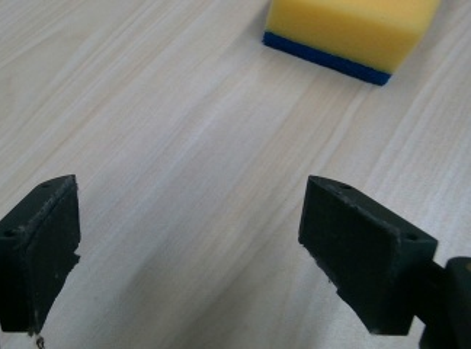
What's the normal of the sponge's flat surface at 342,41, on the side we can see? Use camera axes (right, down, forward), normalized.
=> x=-0.46, y=0.78, z=-0.43
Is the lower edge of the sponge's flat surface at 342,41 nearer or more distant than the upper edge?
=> more distant
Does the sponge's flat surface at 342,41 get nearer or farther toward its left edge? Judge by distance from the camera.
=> farther
